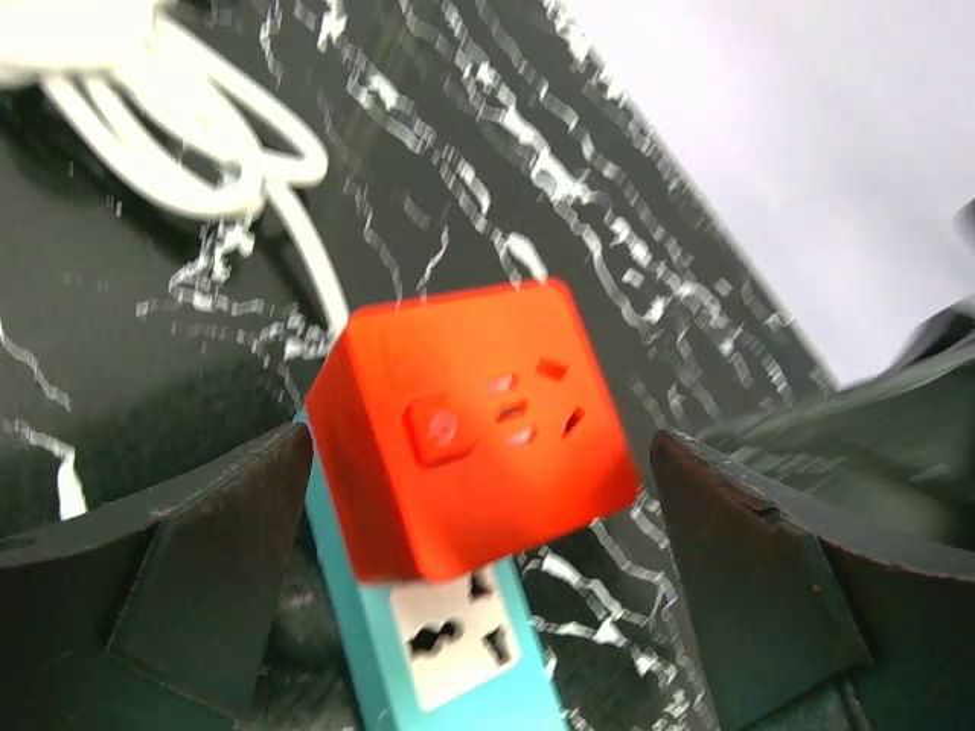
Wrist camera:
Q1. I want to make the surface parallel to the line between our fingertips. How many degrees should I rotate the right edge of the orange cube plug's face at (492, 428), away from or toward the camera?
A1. turn it toward the camera by 23 deg

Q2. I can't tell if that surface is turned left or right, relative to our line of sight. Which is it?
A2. right

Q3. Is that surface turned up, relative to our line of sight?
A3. yes

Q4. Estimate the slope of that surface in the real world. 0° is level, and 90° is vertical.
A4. 5 deg

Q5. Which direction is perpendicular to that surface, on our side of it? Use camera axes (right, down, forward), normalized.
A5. (0.40, -0.30, -0.87)

